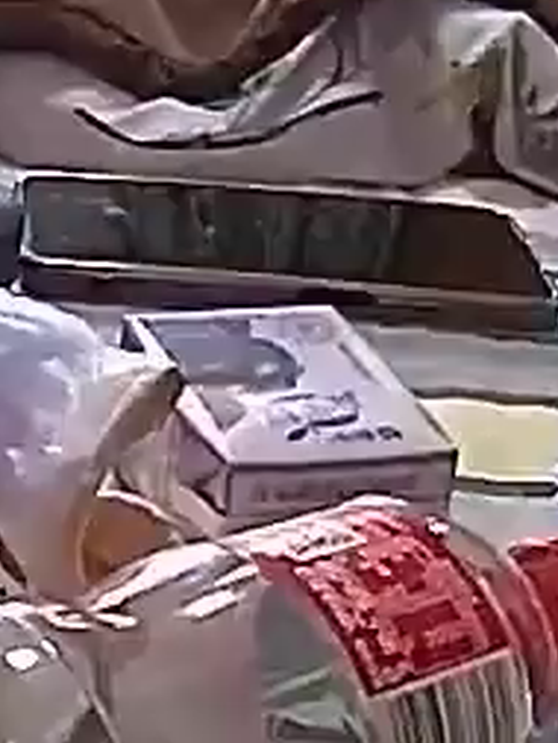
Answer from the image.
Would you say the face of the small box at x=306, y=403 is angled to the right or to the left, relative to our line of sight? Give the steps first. Normal (right, down, forward): x=0.10, y=-0.90, z=-0.41
Result: To the right
